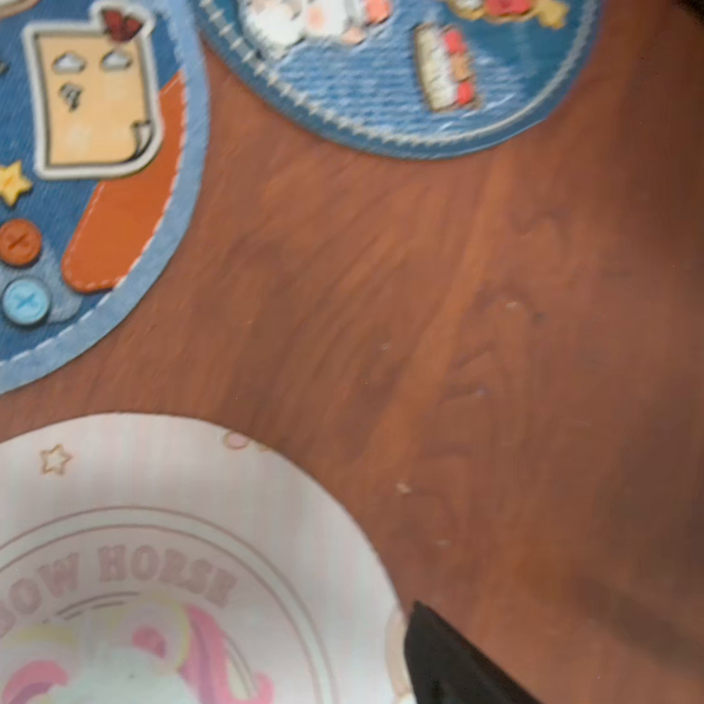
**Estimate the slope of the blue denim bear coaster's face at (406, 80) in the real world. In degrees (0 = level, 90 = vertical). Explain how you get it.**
Normal (right, down, forward): [0.46, -0.15, -0.87]
Up: [0.47, -0.15, -0.87]
Result: 0°

